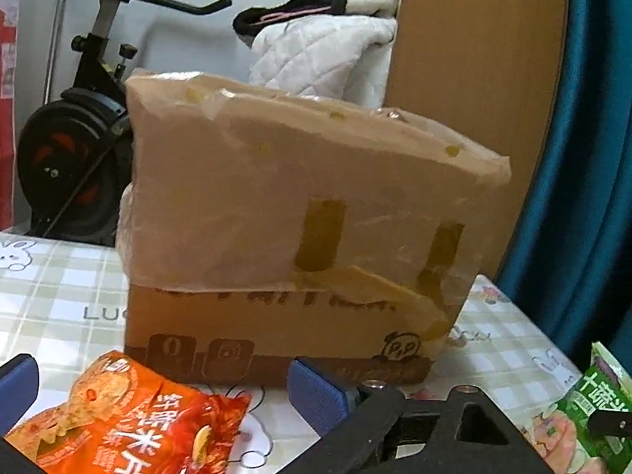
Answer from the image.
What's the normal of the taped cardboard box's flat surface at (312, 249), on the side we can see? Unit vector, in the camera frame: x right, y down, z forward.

[0.32, 0.46, -0.83]

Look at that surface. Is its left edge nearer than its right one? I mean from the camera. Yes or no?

yes

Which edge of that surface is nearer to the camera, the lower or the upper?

upper

